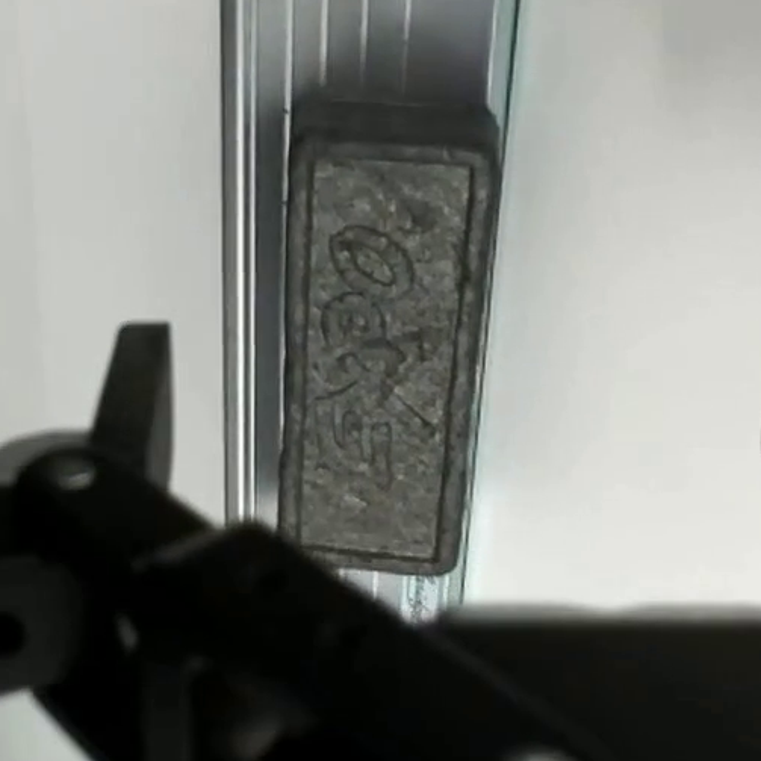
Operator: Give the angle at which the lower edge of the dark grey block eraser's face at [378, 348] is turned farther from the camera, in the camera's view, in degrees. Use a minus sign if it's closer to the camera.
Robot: 27
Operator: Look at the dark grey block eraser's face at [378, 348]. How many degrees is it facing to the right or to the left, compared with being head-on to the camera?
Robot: 2 deg left
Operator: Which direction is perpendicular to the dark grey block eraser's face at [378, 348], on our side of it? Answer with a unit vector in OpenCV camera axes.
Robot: (-0.03, 0.47, -0.88)
